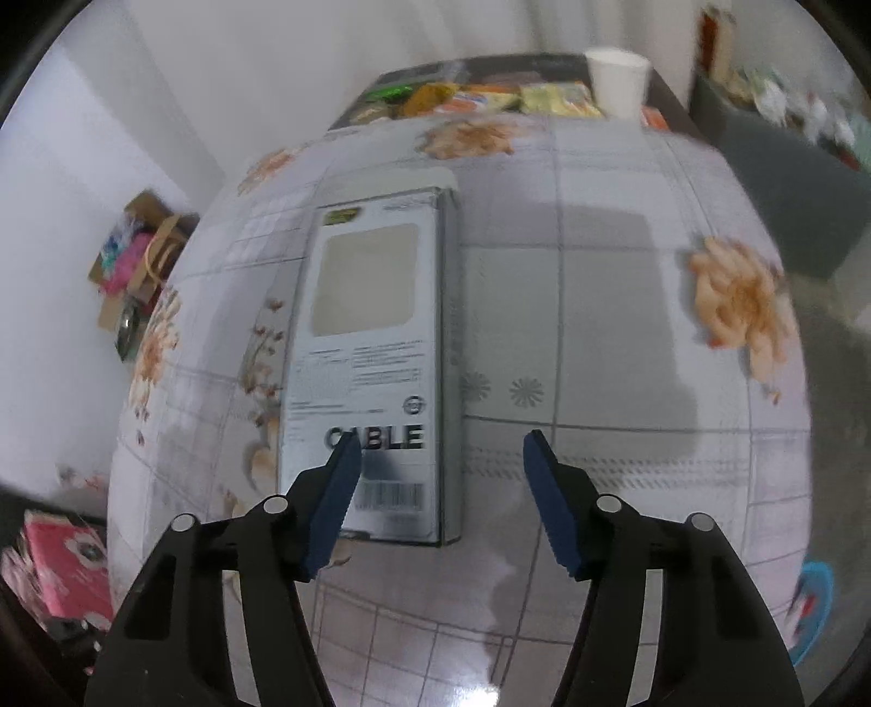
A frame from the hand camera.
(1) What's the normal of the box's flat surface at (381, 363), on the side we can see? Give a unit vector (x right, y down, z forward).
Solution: [-0.25, -0.34, -0.91]
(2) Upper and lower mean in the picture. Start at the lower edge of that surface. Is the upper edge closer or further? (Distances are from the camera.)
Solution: further
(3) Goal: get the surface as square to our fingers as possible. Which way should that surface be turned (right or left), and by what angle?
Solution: turn it 17 degrees right
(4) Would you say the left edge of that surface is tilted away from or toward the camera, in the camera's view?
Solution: away
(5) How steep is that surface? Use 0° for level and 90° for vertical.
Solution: 4 degrees
